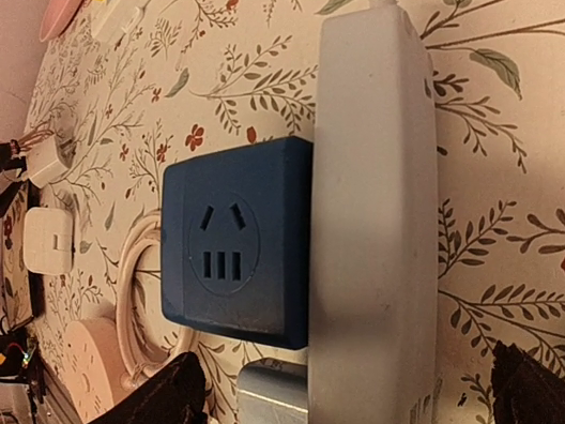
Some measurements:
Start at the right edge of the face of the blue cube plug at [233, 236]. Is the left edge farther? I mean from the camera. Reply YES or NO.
YES
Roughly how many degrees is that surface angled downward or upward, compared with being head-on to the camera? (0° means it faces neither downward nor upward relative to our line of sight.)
up by 2°
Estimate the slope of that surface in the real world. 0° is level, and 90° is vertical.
2°
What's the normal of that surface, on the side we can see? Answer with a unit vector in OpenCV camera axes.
(-0.58, -0.08, -0.81)
